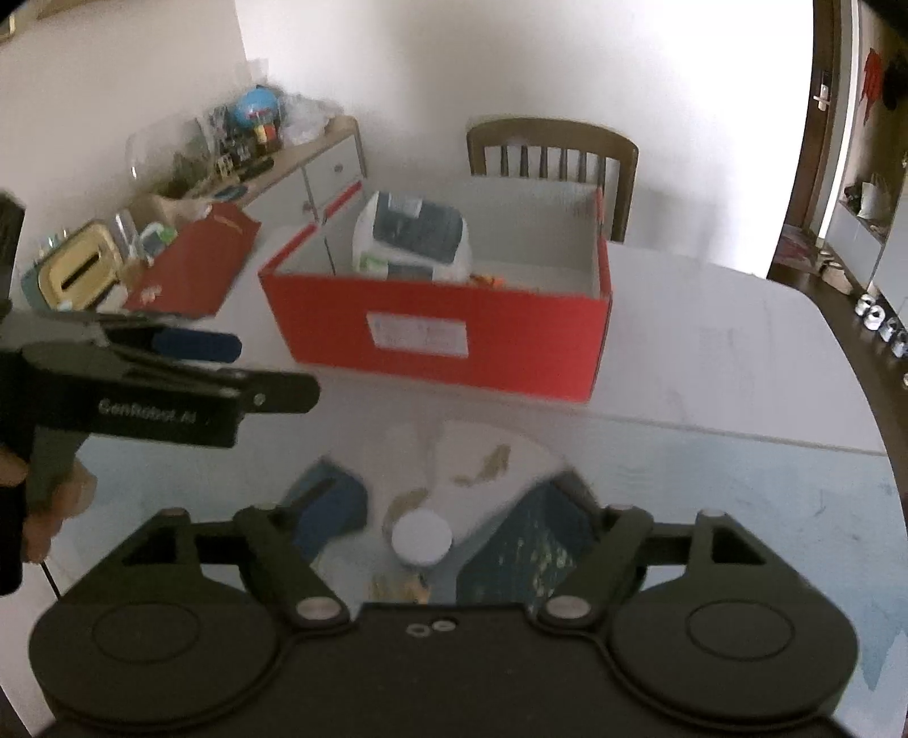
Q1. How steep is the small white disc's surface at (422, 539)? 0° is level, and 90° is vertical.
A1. 3°

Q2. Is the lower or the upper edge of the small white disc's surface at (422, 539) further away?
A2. upper

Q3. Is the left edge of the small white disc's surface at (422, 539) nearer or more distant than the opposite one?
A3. more distant

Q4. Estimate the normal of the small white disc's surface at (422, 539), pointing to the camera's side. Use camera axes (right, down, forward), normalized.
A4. x=-0.12, y=-0.73, z=-0.68

